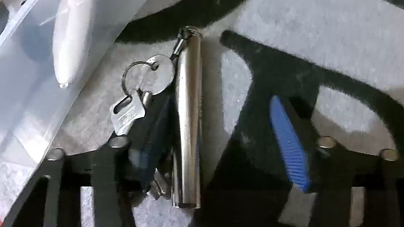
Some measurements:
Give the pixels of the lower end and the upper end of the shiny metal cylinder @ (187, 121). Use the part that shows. (187, 207) and (190, 33)
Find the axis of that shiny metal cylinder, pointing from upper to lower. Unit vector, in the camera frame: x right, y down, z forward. x=0.00, y=0.97, z=-0.24
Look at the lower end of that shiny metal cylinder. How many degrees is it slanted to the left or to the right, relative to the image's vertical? 1° to the left
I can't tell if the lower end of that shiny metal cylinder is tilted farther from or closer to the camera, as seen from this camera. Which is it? closer to the camera
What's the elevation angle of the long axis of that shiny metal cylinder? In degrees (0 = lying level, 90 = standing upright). 2°
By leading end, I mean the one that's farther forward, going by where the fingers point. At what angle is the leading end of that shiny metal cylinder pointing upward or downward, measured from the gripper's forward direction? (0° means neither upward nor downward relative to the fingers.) 44° upward
